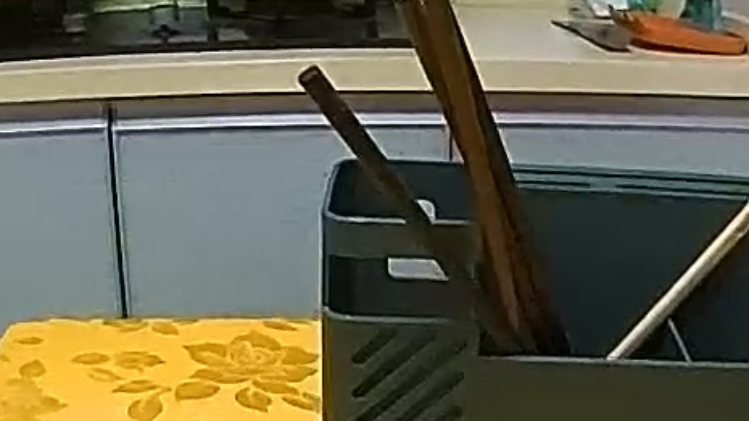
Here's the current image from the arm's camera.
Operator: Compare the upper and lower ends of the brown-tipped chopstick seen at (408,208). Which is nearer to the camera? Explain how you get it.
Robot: Ends: upper (304,70); lower (510,349)
Axis, lower to upper (right, down, forward): (-0.52, -0.68, -0.52)
Result: Upper.
